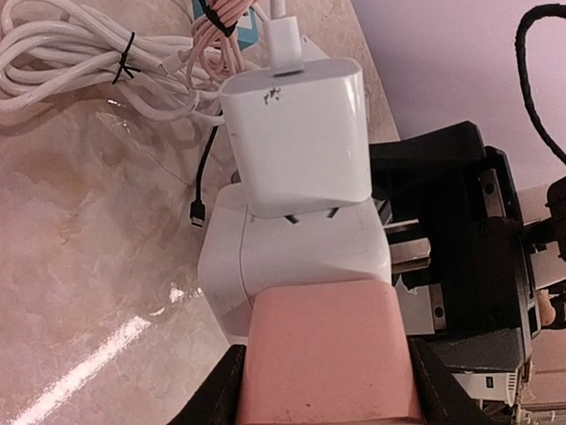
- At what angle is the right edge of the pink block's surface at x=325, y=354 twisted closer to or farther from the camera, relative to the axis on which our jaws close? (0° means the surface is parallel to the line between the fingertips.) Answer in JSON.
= {"direction": "closer", "degrees": 5}
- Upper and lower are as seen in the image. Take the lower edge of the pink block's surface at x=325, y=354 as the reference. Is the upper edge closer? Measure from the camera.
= no
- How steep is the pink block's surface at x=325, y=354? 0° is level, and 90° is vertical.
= 71 deg
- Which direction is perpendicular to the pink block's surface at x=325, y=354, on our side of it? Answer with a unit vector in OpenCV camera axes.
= (-0.16, -0.80, -0.58)
